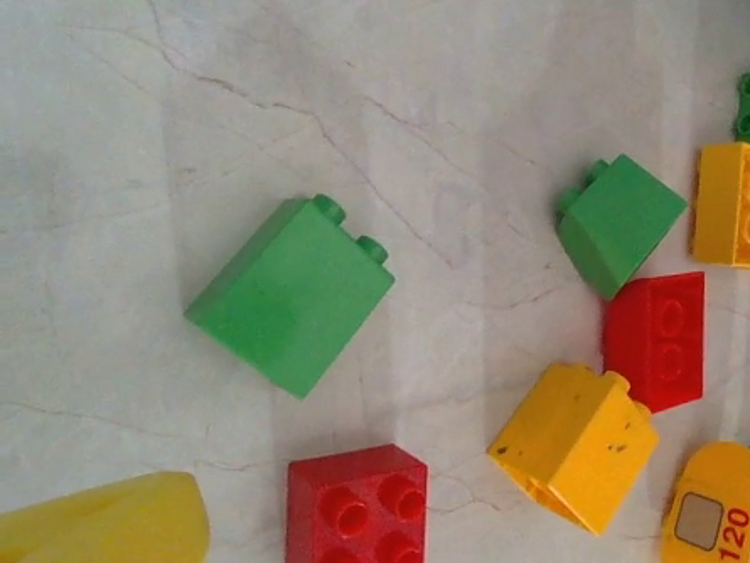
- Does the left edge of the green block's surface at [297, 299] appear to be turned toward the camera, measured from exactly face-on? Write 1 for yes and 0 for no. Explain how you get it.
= Normal (right, down, forward): x=0.42, y=0.08, z=-0.90
Result: 1
